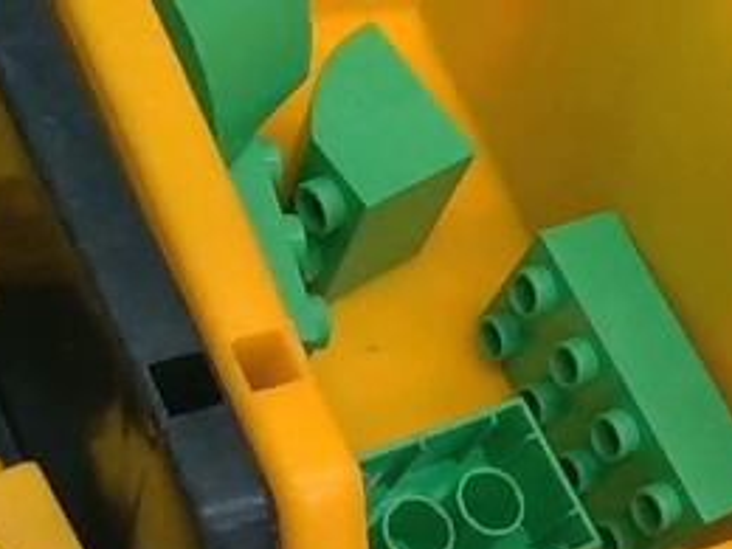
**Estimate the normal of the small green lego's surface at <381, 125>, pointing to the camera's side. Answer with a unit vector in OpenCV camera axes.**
[0.34, -0.51, -0.79]

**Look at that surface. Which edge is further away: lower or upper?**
upper

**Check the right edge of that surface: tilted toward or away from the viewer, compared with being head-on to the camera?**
away

